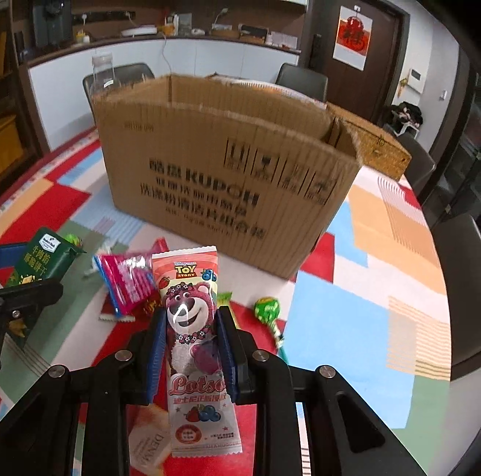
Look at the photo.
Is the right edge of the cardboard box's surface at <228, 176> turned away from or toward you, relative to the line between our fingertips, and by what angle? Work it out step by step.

Normal (right, down, forward): x=-0.33, y=0.68, z=-0.66
Line between the fingertips: x=0.98, y=0.01, z=0.22
Result: 27° toward me

